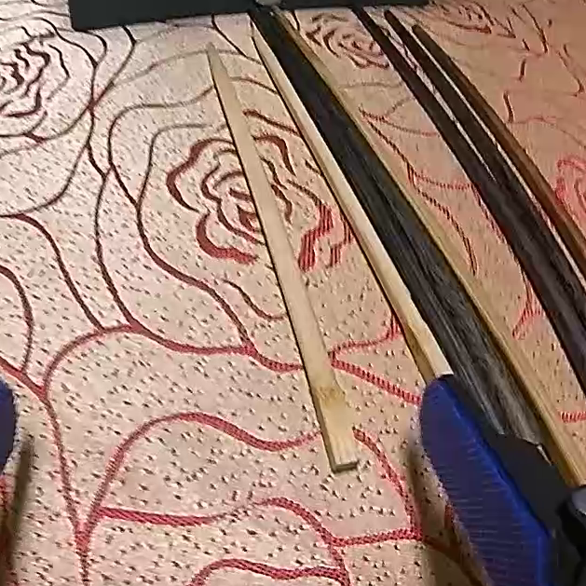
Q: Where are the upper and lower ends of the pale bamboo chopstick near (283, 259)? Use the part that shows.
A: (212, 50) and (349, 469)
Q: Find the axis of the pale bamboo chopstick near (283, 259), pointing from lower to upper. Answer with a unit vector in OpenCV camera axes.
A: (-0.25, -0.76, 0.60)
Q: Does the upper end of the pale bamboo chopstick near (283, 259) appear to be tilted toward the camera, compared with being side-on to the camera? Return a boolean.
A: False
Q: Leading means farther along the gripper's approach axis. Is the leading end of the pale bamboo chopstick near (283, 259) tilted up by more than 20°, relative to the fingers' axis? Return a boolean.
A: True
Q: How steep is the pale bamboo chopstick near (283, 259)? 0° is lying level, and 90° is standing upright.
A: 1°.
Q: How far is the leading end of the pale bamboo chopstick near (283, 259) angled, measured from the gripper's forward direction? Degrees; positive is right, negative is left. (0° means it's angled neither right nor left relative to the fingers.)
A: -10
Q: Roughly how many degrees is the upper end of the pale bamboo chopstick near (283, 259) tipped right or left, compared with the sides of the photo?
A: Left by 18°.
